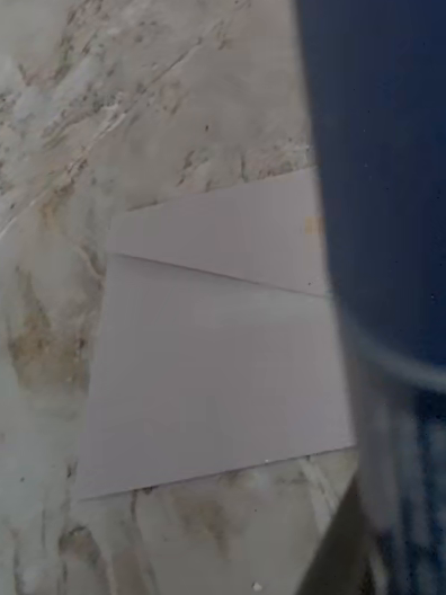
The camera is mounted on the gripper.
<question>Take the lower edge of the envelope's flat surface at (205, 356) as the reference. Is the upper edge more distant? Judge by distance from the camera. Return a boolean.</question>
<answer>True</answer>
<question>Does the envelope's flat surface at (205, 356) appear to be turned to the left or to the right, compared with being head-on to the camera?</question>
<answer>Left</answer>
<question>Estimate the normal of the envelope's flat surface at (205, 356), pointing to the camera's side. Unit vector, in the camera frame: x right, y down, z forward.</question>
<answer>x=-0.52, y=-0.27, z=-0.81</answer>
